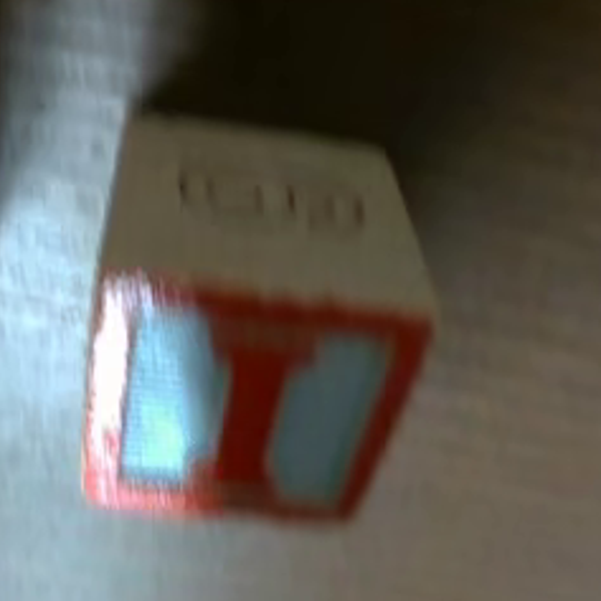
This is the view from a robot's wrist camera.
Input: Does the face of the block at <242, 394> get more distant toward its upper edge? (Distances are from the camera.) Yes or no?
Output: no
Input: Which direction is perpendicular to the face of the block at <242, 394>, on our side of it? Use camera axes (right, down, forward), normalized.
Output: [0.12, 0.53, -0.84]
